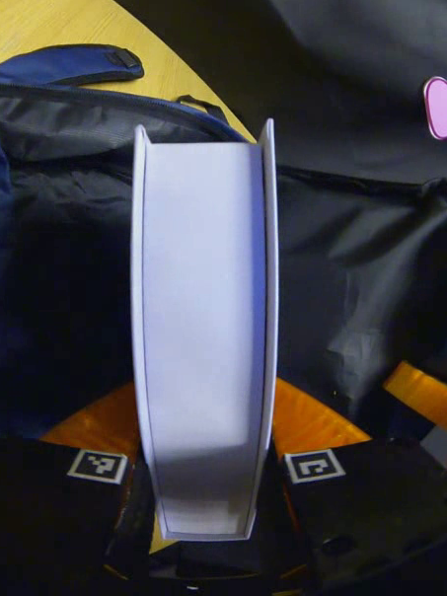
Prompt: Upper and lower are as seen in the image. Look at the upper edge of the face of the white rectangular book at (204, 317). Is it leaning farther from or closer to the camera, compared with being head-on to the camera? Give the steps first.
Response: Normal (right, down, forward): [0.07, 0.11, -0.99]
Result: Closer to the camera

